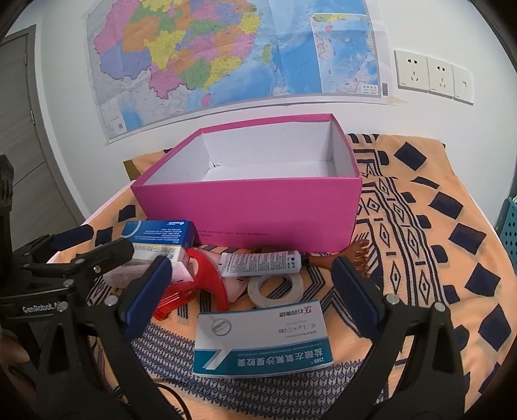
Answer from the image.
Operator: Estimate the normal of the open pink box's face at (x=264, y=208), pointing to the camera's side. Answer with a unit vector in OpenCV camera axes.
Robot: x=-0.22, y=0.64, z=-0.73
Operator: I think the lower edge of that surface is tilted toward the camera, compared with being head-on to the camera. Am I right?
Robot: Nope
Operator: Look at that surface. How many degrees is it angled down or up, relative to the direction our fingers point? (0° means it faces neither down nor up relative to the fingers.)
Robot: Down by 25 degrees
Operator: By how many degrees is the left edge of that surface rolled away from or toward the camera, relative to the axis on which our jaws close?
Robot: Away from the camera by 14 degrees
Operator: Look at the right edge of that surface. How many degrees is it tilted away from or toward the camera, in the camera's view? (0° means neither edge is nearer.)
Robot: Toward the camera by 15 degrees
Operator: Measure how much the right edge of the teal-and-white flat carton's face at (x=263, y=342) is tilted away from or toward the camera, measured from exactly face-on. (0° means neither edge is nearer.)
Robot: Toward the camera by 8 degrees
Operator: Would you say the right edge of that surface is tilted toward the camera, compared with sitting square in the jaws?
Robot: Yep
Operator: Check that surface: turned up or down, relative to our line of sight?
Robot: Up
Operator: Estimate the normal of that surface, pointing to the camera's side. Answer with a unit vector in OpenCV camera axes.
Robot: x=-0.16, y=-0.80, z=-0.58
